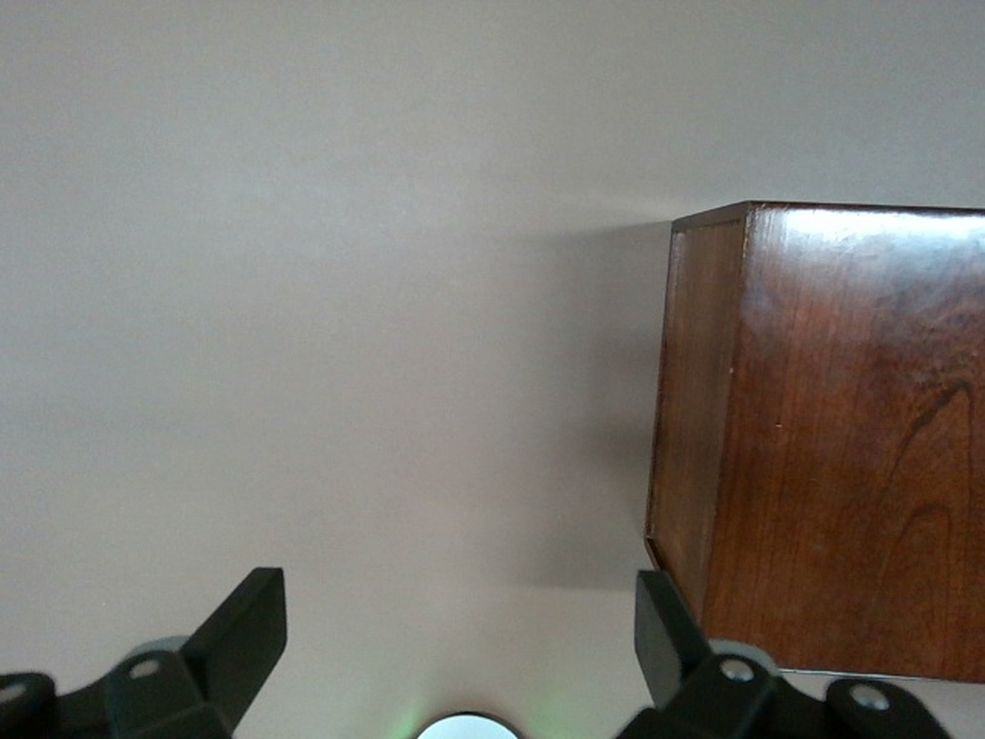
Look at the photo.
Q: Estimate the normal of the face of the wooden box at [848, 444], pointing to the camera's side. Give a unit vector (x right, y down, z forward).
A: (-0.07, 0.17, -0.98)
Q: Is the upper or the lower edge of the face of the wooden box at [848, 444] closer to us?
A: upper
